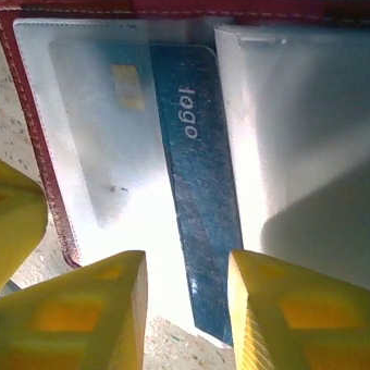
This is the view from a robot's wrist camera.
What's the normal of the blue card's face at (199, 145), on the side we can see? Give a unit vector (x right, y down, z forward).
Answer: x=-0.58, y=0.51, z=-0.63
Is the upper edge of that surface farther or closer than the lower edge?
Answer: Closer.
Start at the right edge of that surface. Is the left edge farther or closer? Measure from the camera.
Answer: Farther.
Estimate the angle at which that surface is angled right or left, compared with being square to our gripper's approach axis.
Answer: Left by 36 degrees.
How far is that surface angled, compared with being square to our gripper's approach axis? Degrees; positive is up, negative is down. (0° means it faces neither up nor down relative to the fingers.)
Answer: -3
